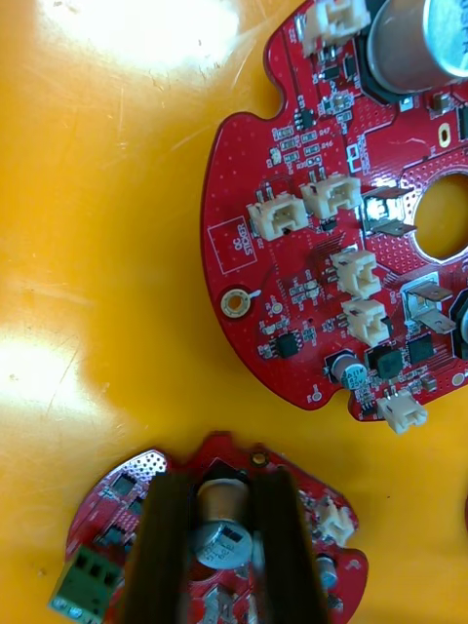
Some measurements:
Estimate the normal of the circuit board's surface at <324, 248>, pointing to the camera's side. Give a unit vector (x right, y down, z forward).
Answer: x=0.24, y=0.34, z=-0.91
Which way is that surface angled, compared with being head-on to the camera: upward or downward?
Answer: downward
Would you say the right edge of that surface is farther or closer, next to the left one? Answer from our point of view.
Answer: farther
